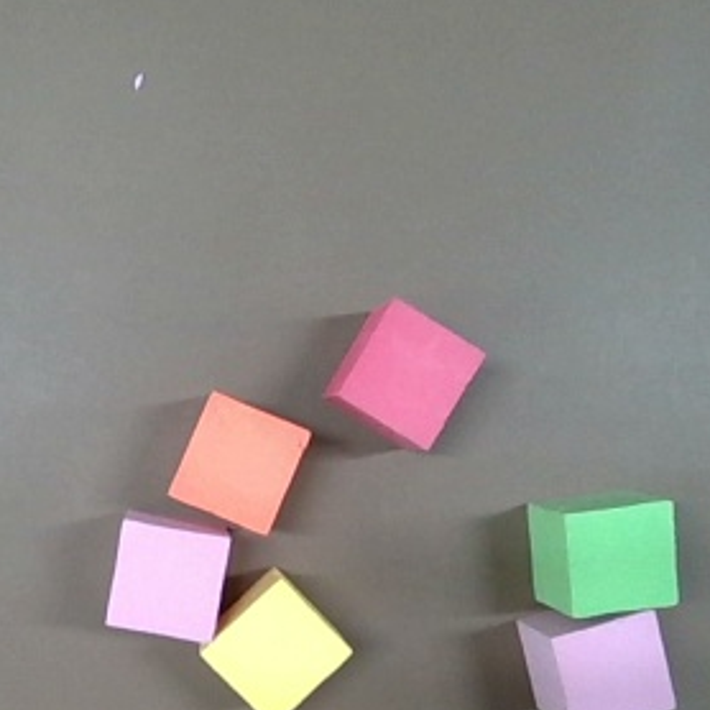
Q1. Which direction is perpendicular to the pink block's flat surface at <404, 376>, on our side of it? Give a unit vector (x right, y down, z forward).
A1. (0.16, -0.08, -0.98)

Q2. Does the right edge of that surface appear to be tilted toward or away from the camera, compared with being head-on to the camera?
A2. Away

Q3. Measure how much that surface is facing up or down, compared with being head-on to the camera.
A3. Up by 3 degrees

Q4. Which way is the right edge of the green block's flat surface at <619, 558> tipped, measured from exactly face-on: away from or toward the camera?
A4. Away

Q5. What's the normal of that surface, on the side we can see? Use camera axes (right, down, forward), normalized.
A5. (0.16, -0.10, -0.98)

